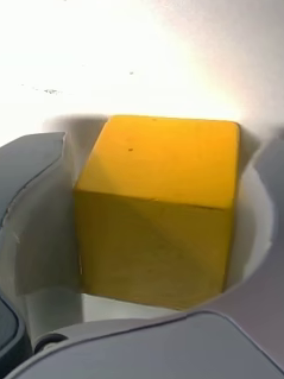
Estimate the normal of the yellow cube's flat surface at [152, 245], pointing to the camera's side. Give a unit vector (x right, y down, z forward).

x=-0.20, y=0.53, z=-0.83

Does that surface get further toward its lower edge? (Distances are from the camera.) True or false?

True.

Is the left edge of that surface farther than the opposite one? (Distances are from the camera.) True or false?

True.

